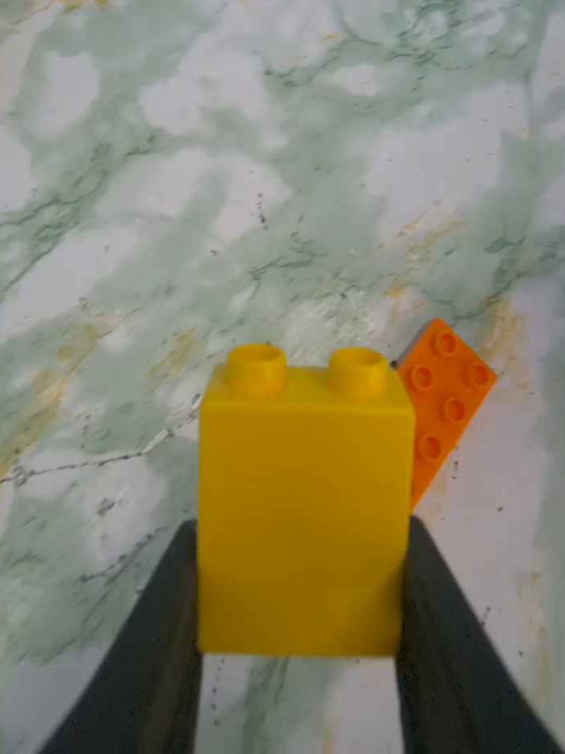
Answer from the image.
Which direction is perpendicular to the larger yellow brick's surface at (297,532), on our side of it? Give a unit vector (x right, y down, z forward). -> x=-0.01, y=0.32, z=-0.95
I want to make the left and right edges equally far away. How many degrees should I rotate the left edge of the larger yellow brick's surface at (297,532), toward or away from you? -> Turn it away from me by 1 degree
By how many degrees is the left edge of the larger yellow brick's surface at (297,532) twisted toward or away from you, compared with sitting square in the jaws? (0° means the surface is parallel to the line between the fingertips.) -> 0 degrees
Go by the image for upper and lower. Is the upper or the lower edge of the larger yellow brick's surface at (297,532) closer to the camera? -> Upper
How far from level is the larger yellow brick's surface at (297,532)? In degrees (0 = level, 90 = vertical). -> 29 degrees
